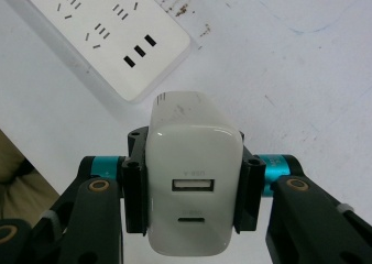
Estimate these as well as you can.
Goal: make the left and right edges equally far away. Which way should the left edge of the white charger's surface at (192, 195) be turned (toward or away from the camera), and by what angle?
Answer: turn it away from the camera by 8 deg
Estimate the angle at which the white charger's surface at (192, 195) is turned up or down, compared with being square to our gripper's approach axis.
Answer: down by 1 deg
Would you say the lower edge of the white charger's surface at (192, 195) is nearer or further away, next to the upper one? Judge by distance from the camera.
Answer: further away
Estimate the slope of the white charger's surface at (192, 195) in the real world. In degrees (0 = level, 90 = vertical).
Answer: 18 deg
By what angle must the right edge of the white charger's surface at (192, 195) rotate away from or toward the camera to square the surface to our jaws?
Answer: turn it away from the camera by 1 deg
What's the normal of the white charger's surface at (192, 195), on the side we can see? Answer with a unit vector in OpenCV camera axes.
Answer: (0.10, 0.33, -0.94)
